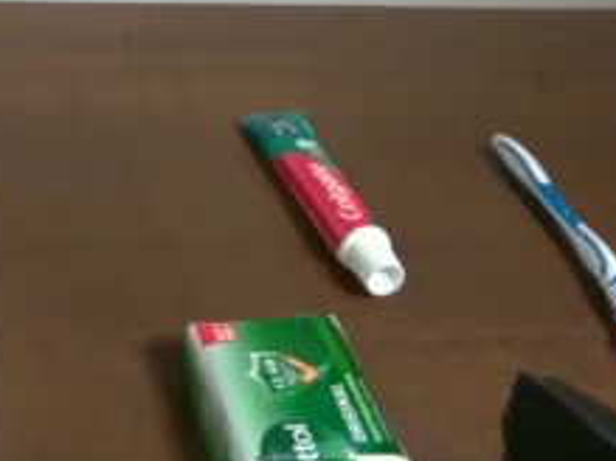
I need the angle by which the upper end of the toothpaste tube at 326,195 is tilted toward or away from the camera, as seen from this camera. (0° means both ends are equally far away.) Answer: 51 degrees away from the camera
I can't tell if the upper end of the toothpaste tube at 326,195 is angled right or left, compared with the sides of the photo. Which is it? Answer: left
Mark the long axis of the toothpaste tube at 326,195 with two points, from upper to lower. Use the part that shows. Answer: 264,103 and 392,292
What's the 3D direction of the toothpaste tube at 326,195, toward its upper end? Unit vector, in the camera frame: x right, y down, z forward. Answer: [-0.32, -0.57, 0.76]
